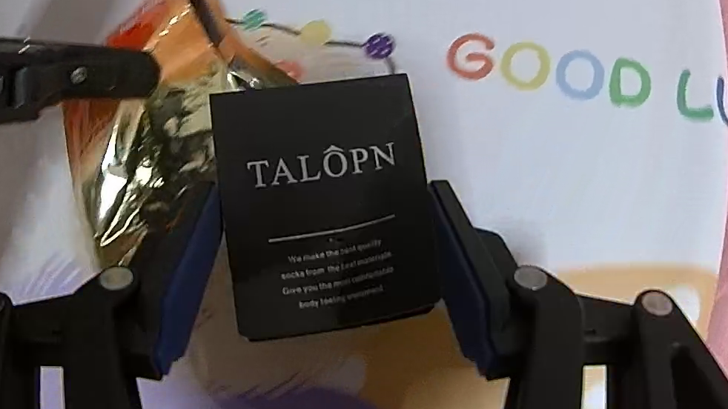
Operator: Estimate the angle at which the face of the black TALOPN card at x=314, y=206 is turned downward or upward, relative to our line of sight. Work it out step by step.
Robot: Normal (right, down, forward): (0.12, -0.10, -0.99)
Result: Up by 6 degrees
